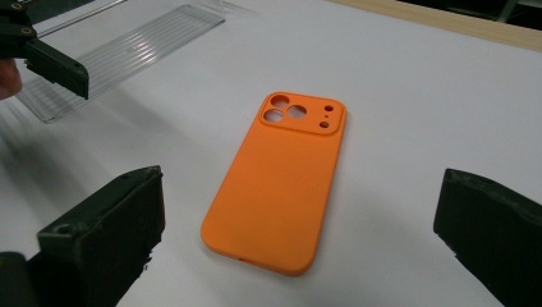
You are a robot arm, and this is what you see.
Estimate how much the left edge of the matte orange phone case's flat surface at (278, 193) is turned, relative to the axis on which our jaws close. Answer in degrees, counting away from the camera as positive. 6
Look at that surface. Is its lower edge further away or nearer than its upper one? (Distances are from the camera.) Nearer.
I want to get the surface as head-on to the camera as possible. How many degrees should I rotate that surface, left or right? Turn it 5 deg right.
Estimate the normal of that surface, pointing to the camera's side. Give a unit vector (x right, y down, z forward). (-0.10, -0.62, -0.78)
